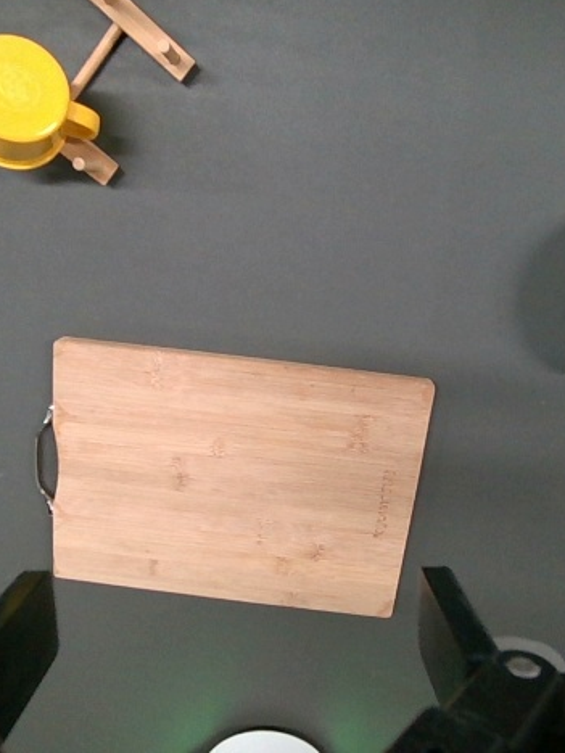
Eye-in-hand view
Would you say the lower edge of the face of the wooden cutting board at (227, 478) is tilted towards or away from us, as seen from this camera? away
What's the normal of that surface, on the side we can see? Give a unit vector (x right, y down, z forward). (-0.04, 0.29, -0.96)
